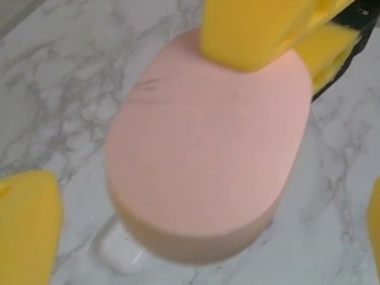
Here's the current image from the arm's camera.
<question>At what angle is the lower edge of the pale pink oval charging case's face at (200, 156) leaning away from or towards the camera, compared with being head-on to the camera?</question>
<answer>towards by 29°</answer>
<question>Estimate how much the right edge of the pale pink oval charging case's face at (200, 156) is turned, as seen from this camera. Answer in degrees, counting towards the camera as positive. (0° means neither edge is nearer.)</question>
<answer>-2</answer>
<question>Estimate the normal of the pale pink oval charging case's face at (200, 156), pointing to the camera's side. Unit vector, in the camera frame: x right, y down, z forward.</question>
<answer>[0.01, -0.51, -0.86]</answer>
